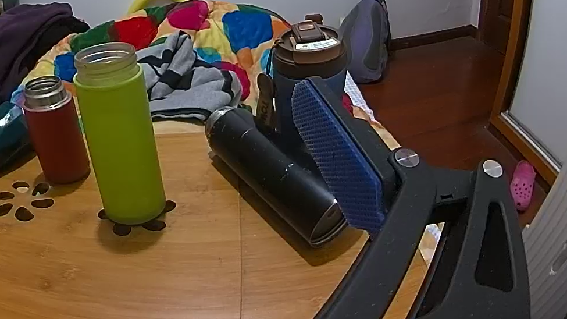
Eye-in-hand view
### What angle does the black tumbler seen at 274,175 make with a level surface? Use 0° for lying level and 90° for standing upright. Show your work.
Ends: lower 336,236; upper 213,113
Axis, upper to lower (right, down, forward): [0.58, 0.54, -0.61]
Up: [0.02, -0.78, -0.62]
Result: 2°

